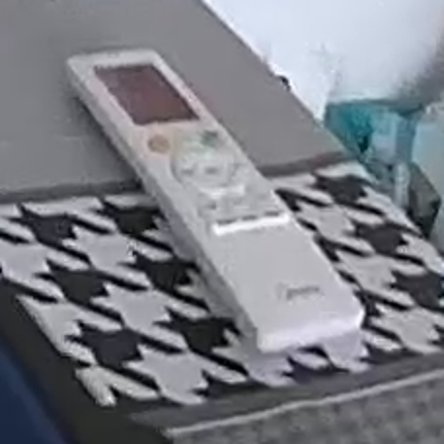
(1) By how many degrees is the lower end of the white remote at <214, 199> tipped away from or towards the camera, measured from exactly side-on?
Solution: 43 deg towards the camera.
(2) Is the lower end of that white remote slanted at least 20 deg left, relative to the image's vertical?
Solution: No.
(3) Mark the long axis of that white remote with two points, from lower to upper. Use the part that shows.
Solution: <327, 362> and <93, 39>
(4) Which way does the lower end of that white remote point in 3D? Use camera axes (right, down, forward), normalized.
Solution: [0.46, 0.60, -0.65]
